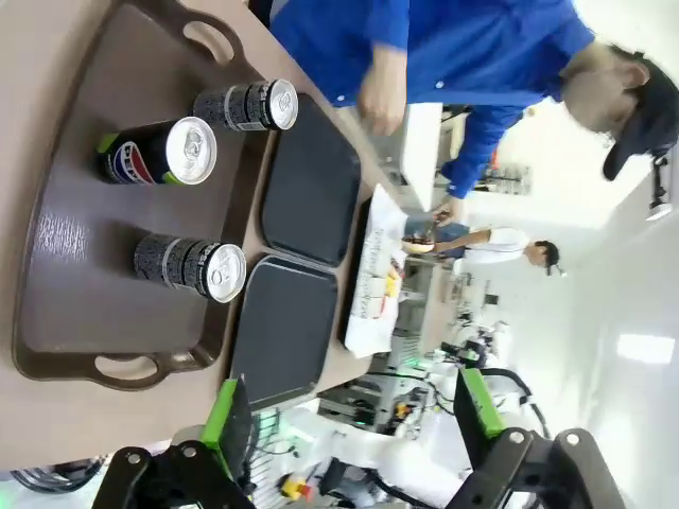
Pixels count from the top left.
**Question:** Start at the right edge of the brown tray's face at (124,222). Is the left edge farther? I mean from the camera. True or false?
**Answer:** False

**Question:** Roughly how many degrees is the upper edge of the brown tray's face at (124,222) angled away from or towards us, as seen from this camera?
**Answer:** 5 degrees towards us

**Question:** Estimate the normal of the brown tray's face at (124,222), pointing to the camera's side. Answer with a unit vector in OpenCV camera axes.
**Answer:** (0.91, 0.12, -0.40)

